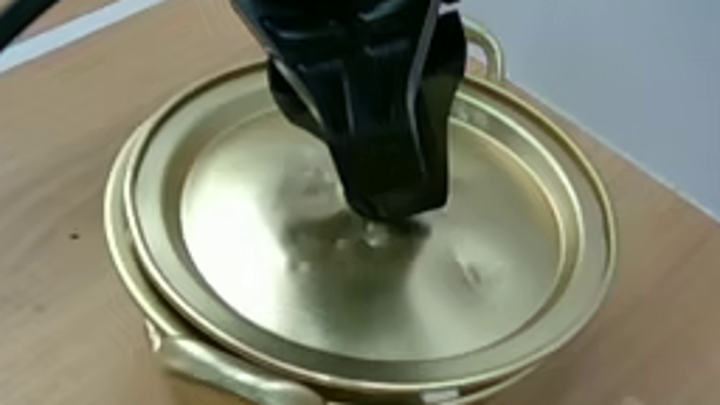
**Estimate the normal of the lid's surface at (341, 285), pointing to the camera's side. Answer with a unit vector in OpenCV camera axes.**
x=0.18, y=-0.73, z=-0.66

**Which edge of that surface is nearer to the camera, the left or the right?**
left

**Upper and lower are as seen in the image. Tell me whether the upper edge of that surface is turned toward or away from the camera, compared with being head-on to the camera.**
away

